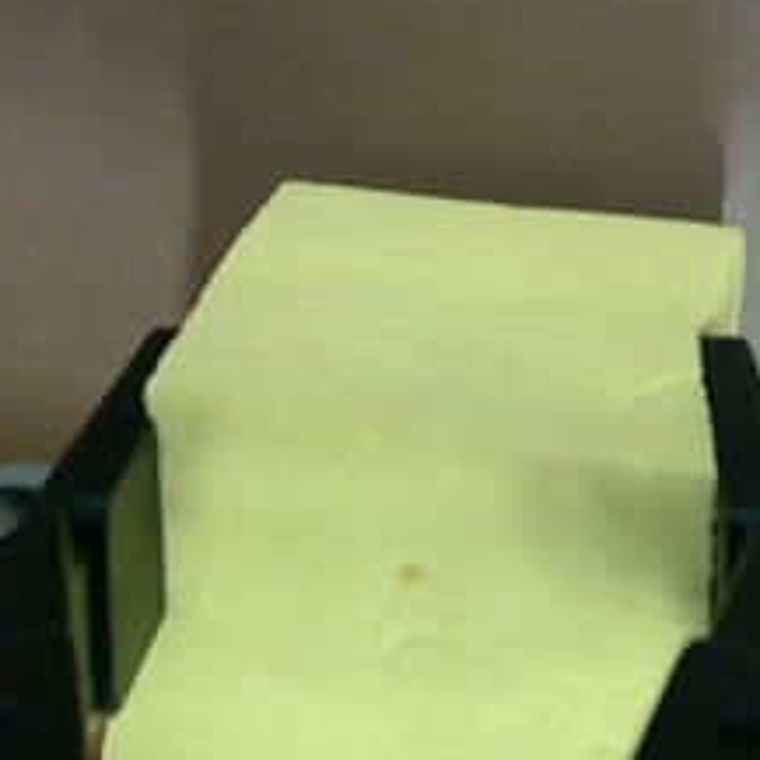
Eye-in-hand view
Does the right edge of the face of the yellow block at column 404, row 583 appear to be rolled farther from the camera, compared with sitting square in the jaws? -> no
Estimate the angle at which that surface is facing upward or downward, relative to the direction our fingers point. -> 2° up
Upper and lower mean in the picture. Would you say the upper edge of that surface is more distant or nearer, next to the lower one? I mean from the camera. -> nearer
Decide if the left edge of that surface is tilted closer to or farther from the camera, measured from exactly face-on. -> farther
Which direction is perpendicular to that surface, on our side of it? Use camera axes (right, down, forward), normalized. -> x=-0.28, y=0.36, z=-0.89
